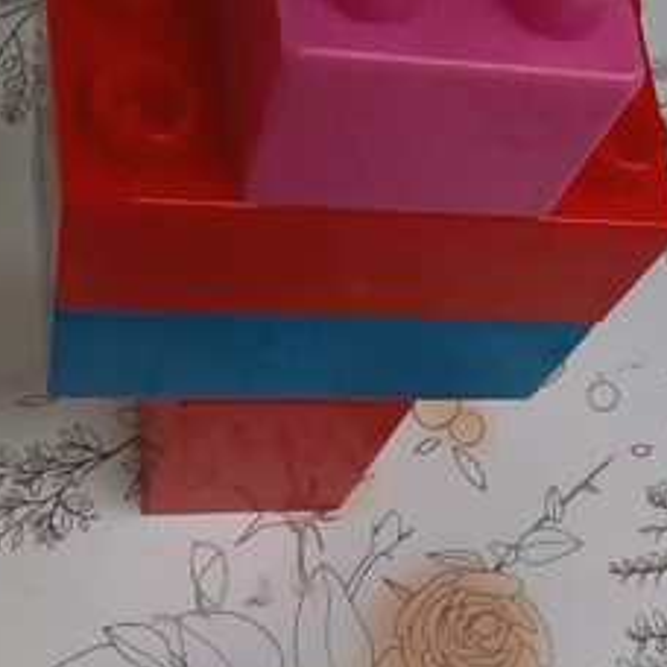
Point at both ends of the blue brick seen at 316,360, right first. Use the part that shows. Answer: 584,364 and 49,357
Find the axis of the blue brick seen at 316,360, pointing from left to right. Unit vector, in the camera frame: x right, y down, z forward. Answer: x=0.96, y=0.02, z=0.29
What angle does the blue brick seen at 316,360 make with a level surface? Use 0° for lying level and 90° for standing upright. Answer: 0°
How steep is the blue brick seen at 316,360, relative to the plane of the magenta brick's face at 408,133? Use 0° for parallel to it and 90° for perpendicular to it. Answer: 0°
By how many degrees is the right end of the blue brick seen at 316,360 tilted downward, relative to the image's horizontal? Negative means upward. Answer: 1
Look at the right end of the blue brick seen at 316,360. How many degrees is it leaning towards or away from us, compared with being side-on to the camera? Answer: Away from us by 17°
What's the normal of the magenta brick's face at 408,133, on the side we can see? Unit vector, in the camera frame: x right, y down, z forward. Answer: x=0.12, y=0.86, z=-0.50
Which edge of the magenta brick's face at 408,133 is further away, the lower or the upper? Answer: The lower edge
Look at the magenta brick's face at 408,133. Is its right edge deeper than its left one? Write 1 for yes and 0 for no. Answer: 1
